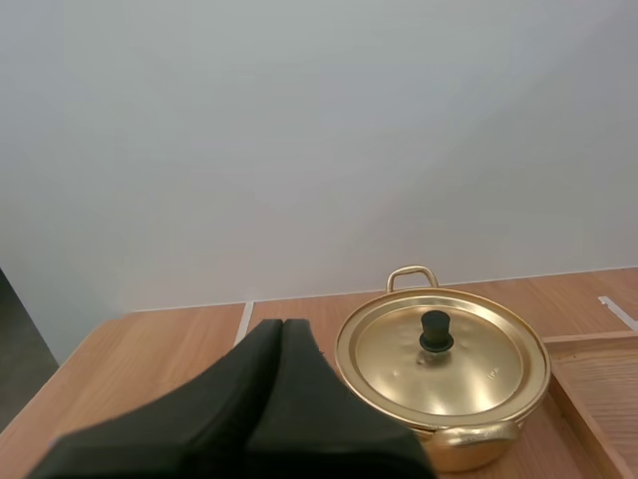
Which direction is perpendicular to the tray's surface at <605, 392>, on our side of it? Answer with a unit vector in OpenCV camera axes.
(-0.14, -0.90, -0.41)

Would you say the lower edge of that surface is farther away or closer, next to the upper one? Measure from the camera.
closer

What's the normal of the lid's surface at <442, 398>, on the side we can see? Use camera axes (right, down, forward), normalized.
(-0.14, -0.90, -0.40)

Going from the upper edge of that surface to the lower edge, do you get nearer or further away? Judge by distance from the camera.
nearer

